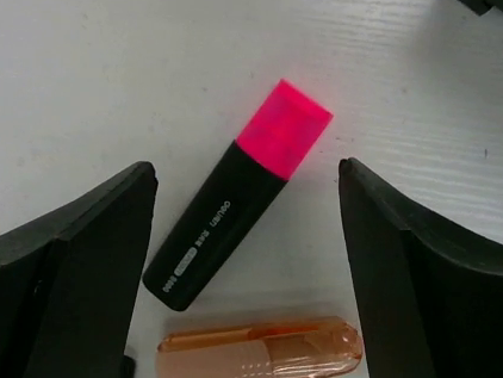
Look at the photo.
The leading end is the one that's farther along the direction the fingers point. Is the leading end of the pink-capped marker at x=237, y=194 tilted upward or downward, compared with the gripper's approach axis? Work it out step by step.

Ends: upper x=305, y=95; lower x=163, y=302
Axis, lower to upper (right, down, forward): [0.55, -0.79, -0.26]
Fingers: [0.01, -0.86, 0.51]
Result: Up

